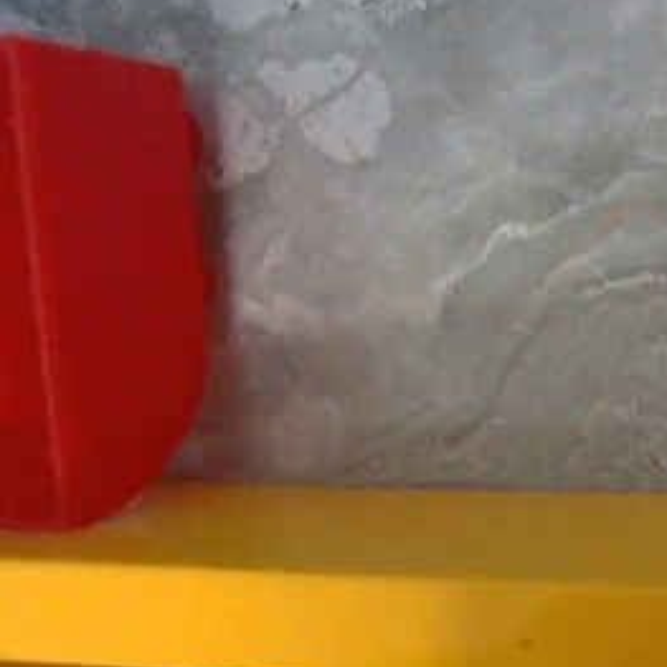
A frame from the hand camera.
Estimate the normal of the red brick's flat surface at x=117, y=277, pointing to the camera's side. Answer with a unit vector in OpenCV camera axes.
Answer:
[0.82, 0.01, -0.57]
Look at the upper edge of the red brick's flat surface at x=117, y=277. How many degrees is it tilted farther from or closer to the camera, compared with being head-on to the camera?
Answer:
1° farther
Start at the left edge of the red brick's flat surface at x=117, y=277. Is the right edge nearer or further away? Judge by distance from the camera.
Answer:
further away
